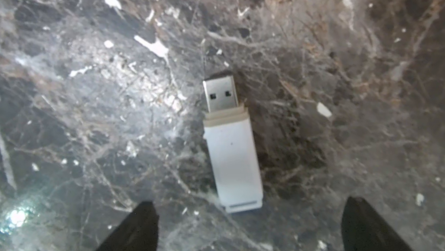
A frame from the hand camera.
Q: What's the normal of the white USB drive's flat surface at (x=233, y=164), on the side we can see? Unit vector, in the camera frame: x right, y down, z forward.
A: (-0.11, 0.38, -0.92)
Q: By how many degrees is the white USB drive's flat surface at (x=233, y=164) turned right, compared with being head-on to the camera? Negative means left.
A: -4
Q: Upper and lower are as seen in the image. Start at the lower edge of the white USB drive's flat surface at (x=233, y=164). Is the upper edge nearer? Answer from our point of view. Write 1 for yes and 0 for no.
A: 1
